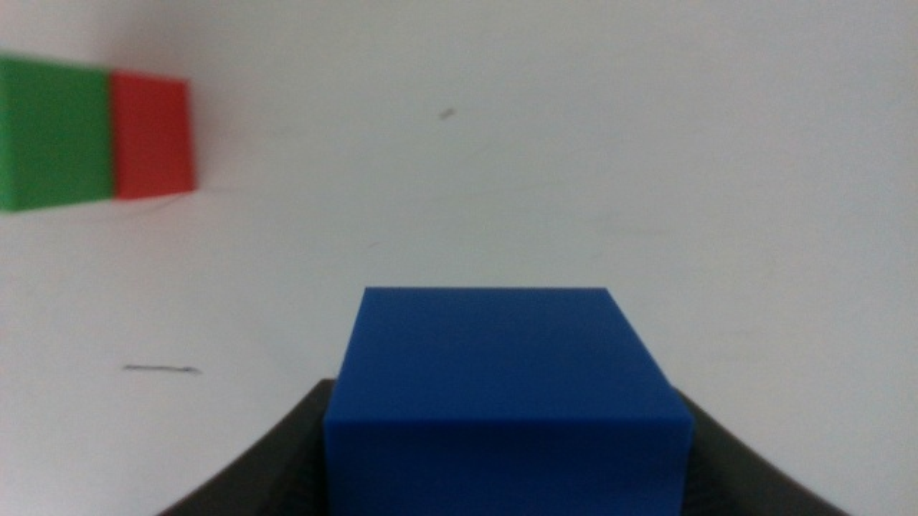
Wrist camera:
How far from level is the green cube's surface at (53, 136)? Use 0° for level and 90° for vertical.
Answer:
84°.
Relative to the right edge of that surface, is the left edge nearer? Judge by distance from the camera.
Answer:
Yes.
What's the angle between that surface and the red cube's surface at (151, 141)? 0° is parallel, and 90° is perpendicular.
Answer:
3°.
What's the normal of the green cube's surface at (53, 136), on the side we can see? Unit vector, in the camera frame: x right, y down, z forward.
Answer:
(0.98, 0.07, -0.20)
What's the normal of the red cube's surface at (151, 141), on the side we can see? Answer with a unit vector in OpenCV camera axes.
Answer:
(0.99, 0.06, -0.16)
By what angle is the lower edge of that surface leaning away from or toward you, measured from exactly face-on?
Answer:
0°.
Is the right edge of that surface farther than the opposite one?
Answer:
Yes.
